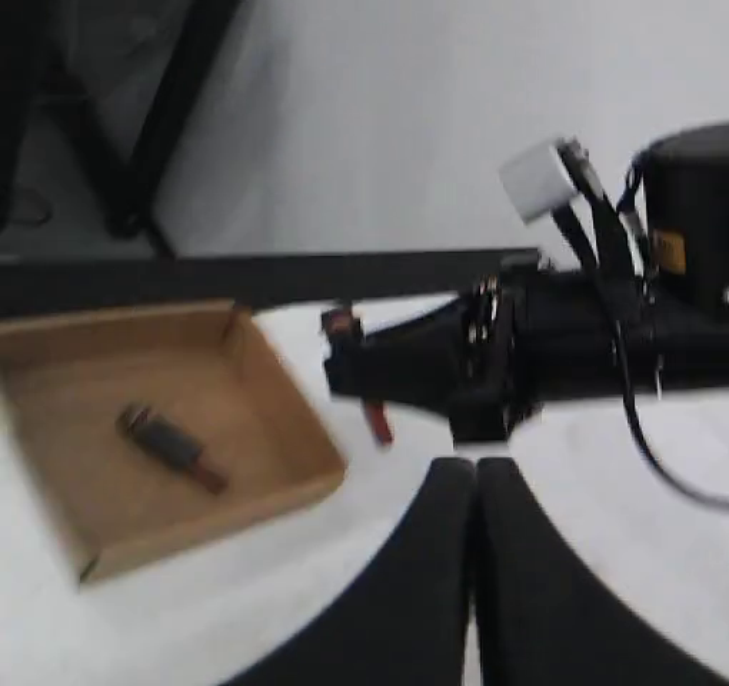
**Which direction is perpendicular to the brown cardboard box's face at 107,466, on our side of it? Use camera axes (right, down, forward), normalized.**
x=0.44, y=-0.66, z=-0.61

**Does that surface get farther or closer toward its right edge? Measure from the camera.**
farther

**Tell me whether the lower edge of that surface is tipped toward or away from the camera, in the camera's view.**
toward the camera

